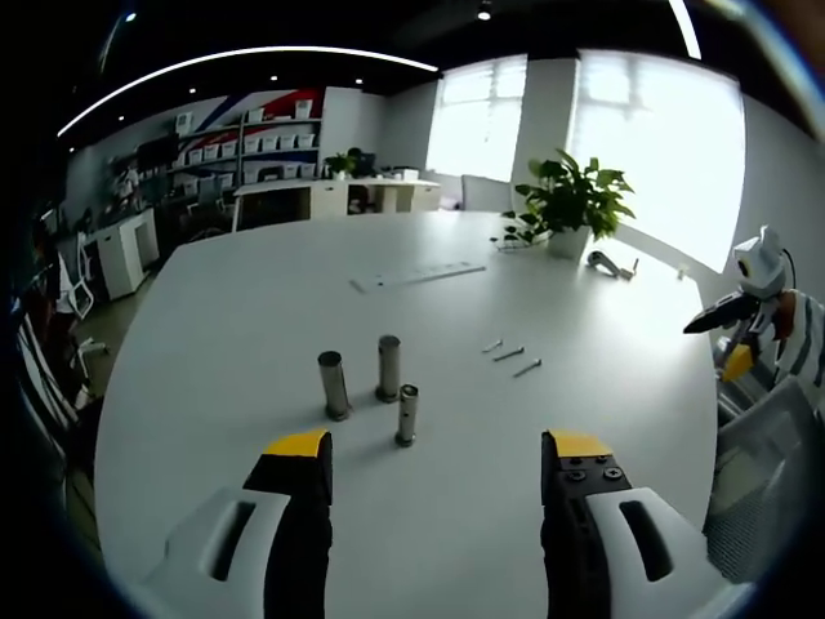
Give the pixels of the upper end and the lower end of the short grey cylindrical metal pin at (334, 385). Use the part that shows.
(329, 351) and (340, 419)

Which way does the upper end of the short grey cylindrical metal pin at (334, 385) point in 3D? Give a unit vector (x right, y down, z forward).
x=0.07, y=-0.88, z=-0.47

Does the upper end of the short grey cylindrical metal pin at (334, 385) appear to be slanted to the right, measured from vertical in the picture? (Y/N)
N

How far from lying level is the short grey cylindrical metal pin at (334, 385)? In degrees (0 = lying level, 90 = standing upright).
88°.

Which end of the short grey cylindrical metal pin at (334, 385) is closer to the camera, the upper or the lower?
Upper.

